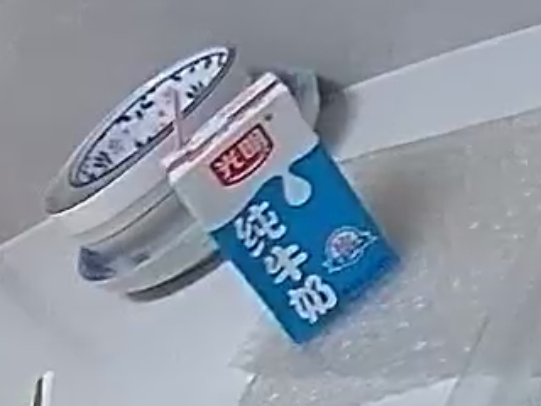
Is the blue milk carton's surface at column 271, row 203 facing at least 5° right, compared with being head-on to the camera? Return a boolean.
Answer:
True
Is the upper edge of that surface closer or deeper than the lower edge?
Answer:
Closer
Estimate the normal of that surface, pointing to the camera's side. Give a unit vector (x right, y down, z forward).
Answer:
(0.21, 0.32, -0.92)
